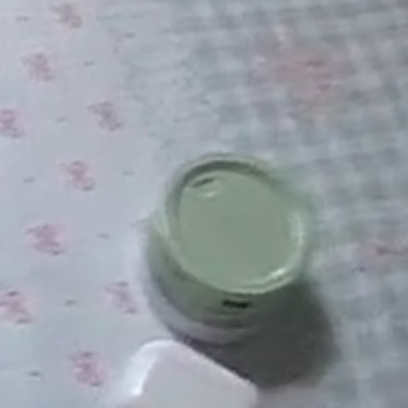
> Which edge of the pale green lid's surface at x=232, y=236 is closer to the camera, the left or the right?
The left edge.
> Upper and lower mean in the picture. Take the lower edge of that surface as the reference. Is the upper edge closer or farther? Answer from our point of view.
Farther.
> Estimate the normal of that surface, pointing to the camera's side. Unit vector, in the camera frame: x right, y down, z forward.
(0.22, -0.57, -0.79)
